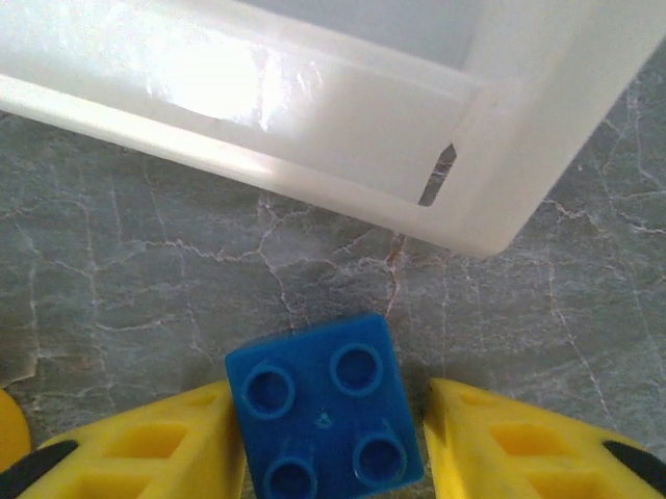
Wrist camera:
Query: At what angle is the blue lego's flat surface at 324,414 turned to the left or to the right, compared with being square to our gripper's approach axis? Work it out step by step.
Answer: Normal (right, down, forward): [-0.01, -0.07, -1.00]
Fingers: [0.01, -0.44, 0.90]
Result: 0°
